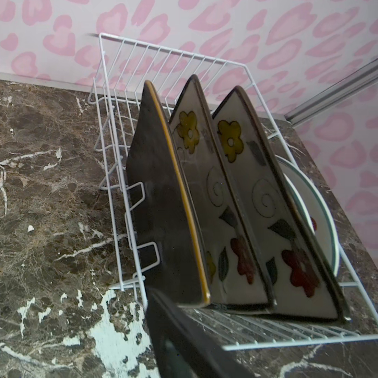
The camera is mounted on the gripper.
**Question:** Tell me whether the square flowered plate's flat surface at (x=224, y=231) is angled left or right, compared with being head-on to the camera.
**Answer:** left

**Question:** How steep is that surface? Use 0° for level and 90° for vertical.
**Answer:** 67°

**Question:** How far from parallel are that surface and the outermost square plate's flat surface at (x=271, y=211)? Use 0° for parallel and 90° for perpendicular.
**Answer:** 5°

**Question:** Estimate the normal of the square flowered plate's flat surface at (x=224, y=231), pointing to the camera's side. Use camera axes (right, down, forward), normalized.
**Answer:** (-0.93, 0.03, -0.36)

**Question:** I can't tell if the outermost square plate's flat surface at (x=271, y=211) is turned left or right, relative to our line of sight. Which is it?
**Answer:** left

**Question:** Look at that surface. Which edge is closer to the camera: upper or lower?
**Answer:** the upper edge

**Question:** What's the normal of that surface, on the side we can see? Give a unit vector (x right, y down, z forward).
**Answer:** (-0.95, 0.09, -0.31)

